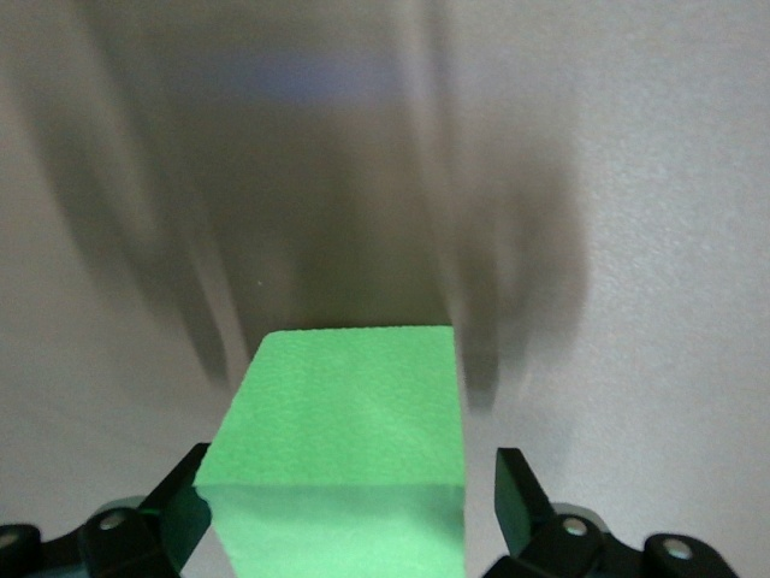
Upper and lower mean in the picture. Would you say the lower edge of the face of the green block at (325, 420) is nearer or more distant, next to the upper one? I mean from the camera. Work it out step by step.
Normal (right, down, forward): [-0.12, -0.85, -0.51]
Result: nearer
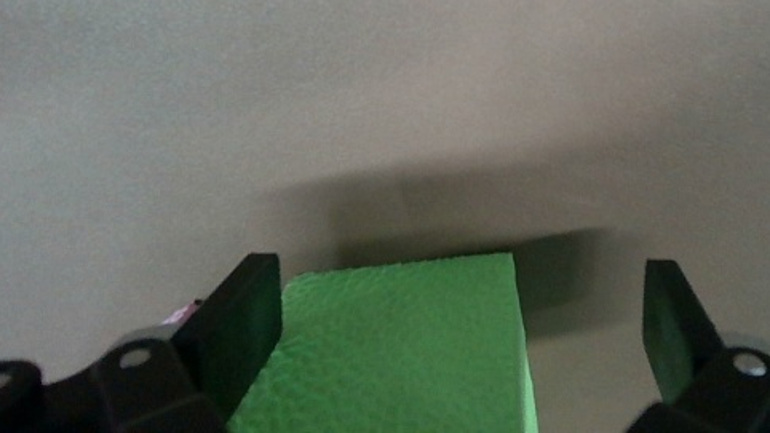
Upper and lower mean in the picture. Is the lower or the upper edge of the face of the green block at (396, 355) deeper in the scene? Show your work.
Normal (right, down, forward): [-0.15, -0.87, -0.48]
Result: upper
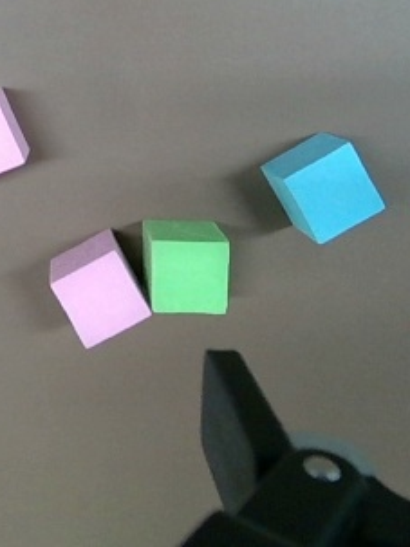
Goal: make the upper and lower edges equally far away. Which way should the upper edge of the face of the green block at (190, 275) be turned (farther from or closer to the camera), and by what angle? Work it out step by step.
Normal (right, down, forward): [0.22, 0.31, -0.92]
Result: turn it 19 degrees farther from the camera
